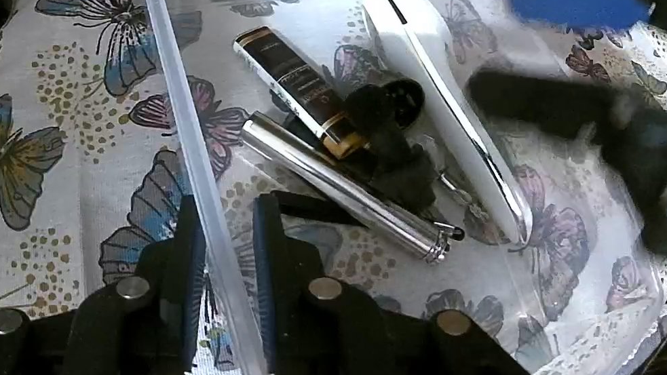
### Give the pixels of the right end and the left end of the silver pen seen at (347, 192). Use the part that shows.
(449, 259) and (245, 123)

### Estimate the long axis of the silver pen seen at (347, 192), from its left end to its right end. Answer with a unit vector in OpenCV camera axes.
x=0.83, y=0.56, z=0.07

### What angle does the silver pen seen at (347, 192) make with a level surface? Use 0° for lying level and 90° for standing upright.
1°

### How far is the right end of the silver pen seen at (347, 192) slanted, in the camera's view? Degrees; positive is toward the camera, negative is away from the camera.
-6

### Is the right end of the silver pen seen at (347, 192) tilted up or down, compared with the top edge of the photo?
down

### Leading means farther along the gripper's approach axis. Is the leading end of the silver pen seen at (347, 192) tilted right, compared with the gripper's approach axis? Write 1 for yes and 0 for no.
0

